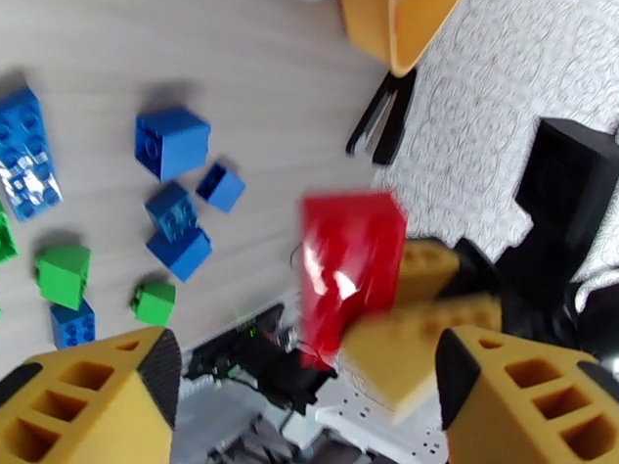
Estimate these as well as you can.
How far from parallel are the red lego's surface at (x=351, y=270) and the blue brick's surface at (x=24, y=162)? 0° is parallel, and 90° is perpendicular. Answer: 45 deg
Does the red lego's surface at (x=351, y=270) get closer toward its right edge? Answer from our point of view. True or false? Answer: False
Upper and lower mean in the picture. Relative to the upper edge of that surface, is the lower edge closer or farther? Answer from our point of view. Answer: Farther
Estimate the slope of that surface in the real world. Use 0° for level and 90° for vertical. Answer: 44 deg
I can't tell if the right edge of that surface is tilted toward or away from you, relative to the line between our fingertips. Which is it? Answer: Away
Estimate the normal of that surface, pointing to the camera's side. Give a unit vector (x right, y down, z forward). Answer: (0.23, 0.50, -0.83)
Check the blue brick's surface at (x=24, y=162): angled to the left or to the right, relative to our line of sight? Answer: Right
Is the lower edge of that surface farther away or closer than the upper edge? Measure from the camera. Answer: Farther away
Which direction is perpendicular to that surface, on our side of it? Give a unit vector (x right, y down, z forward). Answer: (0.81, 0.46, -0.35)
